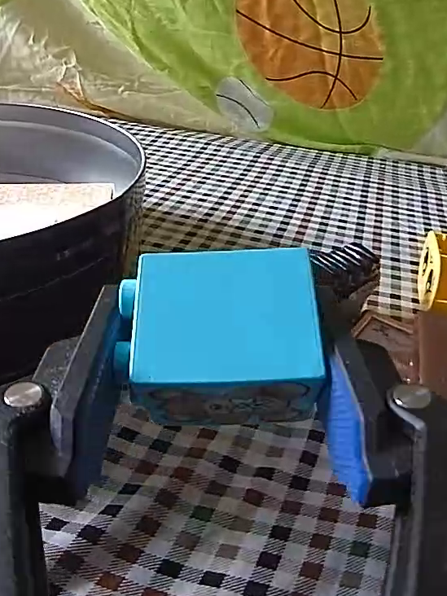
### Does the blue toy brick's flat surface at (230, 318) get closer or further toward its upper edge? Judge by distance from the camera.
Further

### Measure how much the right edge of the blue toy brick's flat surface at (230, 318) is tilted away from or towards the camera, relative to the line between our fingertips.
Towards the camera by 3°

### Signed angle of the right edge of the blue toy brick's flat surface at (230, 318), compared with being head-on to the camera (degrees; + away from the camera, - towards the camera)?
-1

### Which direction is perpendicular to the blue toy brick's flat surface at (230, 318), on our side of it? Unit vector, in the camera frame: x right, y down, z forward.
[-0.03, -0.51, -0.86]

